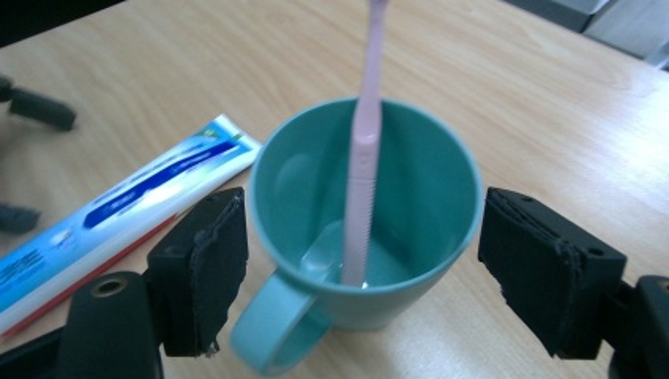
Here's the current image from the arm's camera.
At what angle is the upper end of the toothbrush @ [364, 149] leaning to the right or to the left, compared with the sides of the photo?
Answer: 6 degrees right.
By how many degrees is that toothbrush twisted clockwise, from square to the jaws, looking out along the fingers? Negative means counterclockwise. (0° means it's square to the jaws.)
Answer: 4
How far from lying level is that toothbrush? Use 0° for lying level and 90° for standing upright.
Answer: 47 degrees.
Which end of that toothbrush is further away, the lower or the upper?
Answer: Lower.
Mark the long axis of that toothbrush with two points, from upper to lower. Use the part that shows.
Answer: [380, 0] and [350, 286]
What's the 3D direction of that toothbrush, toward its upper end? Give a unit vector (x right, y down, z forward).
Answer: [0.08, -0.96, -0.25]
